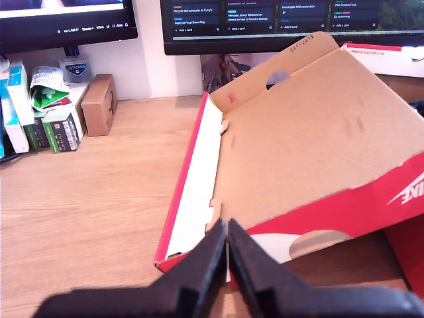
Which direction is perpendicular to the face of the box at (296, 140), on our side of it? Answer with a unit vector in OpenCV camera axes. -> (-0.57, -0.72, -0.39)
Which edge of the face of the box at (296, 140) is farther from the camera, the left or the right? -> left
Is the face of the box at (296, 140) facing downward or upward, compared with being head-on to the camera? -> up
